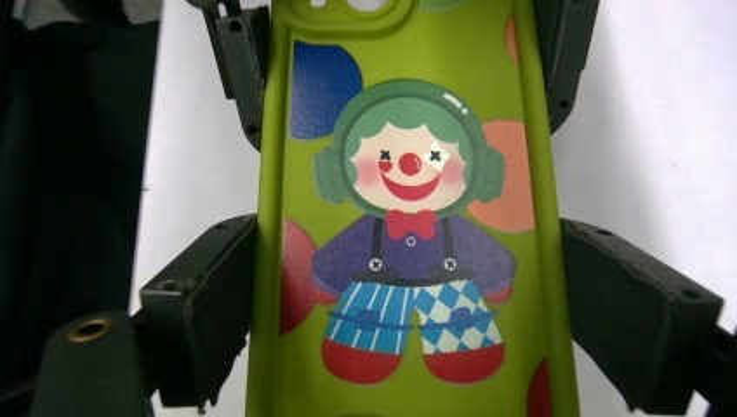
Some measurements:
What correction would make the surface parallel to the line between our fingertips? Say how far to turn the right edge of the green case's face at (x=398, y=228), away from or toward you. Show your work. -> Normal (right, down, forward): [0.01, -0.21, -0.98]
Line between the fingertips: [1.00, 0.01, 0.01]
Result: 0 degrees
